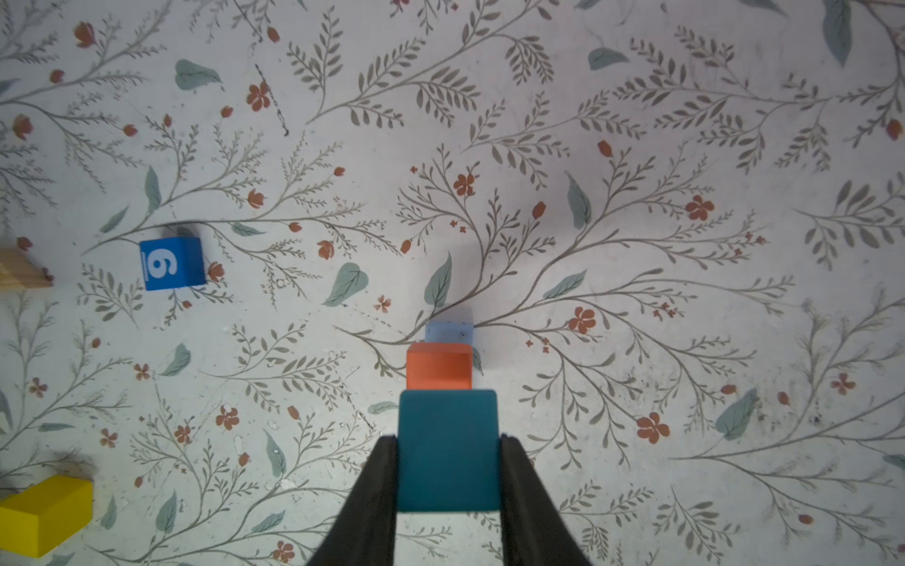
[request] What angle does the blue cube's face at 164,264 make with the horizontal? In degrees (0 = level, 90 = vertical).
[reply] 1°
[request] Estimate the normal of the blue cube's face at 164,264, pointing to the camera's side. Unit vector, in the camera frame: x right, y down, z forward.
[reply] x=-0.06, y=0.10, z=-0.99
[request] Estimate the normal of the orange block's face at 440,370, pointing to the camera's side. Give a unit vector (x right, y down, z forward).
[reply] x=-0.06, y=0.06, z=-1.00
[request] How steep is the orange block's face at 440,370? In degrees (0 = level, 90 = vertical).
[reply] 1°
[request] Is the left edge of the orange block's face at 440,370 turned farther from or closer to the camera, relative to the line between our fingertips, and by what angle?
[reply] 5° farther
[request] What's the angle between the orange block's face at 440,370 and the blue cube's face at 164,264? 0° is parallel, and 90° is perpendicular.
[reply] 2°
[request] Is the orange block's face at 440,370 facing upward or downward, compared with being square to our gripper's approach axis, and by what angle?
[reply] 24° up
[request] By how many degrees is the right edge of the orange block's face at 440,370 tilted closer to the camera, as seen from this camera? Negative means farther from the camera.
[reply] 6
